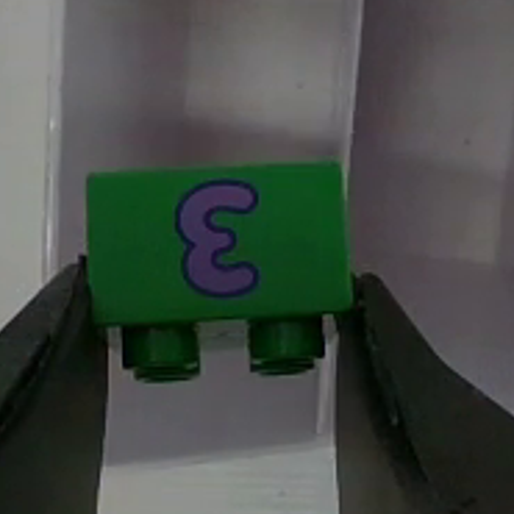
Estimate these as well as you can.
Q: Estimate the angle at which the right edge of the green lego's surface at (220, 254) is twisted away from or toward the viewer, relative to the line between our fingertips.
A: 1 degree away from the viewer.
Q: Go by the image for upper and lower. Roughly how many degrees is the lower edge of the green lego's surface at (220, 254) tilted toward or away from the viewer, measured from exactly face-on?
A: 4 degrees toward the viewer.
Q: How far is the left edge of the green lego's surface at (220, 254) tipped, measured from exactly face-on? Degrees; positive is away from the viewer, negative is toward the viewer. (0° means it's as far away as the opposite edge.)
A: 1
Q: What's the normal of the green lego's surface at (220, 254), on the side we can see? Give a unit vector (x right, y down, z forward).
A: [0.01, -0.06, -1.00]
